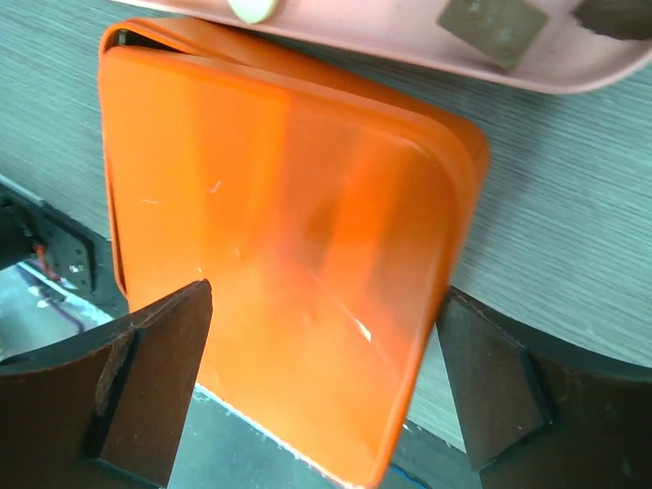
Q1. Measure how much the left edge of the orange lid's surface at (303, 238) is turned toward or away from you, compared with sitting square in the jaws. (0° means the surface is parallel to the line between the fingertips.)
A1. 31° away

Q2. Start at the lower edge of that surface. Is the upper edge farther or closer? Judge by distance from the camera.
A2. Closer

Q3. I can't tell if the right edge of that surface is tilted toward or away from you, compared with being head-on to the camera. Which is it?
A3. Toward

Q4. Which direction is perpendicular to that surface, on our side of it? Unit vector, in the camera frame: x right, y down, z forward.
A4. (-0.51, 0.35, -0.78)

